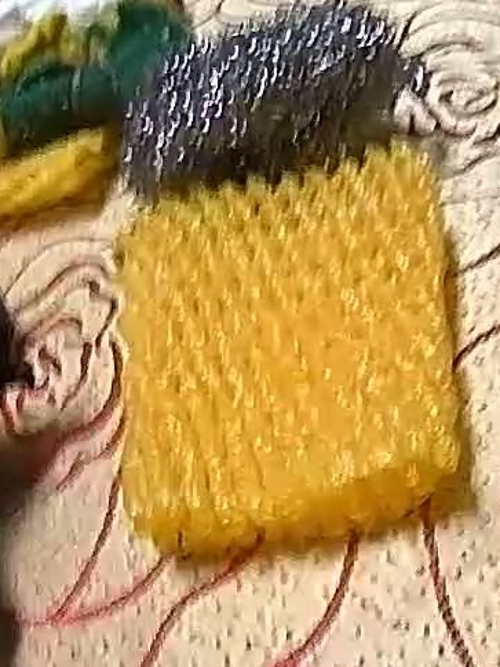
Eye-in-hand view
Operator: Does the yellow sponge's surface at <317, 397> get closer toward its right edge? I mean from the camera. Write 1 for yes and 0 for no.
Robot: 1
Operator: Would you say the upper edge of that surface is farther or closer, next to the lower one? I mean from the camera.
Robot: Farther
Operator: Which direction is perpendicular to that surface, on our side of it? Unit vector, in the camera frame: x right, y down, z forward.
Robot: x=-0.33, y=-0.65, z=-0.68
